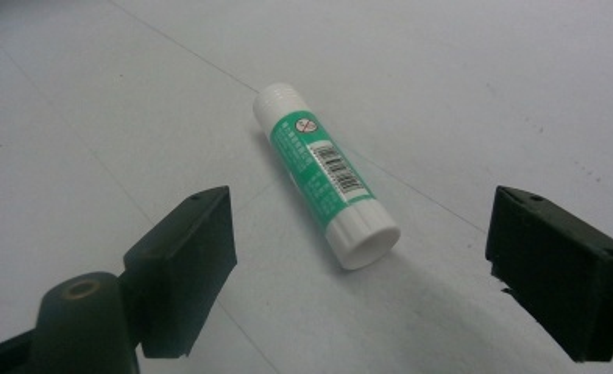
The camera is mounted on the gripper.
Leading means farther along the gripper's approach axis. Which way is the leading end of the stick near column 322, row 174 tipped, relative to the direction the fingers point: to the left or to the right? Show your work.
Ends: upper column 265, row 87; lower column 377, row 259
Axis, lower to upper (right, down, forward): x=-0.43, y=-0.71, z=0.56
Fingers: x=0.06, y=-0.31, z=0.95
Result: left
